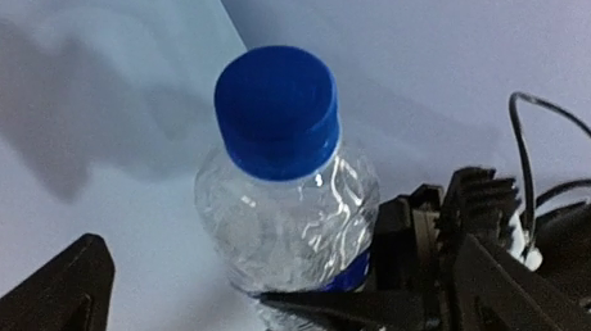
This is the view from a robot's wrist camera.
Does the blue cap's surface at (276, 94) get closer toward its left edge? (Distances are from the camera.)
no
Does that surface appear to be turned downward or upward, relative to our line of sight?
upward
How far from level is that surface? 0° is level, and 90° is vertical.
54 degrees
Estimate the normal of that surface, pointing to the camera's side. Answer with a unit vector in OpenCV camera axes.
(-0.09, -0.38, -0.92)
